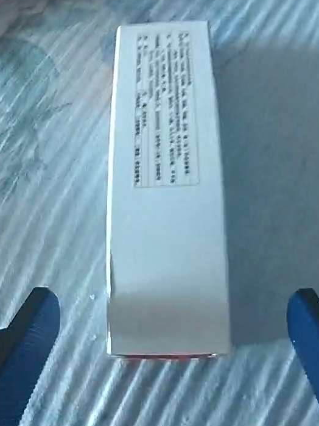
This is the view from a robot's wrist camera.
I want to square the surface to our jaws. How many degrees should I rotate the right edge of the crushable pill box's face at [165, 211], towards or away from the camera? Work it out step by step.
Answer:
Normal (right, down, forward): [-0.09, -0.25, -0.96]
Line between the fingertips: [1.00, 0.00, -0.04]
Result: Turn it 3 deg away from the camera.
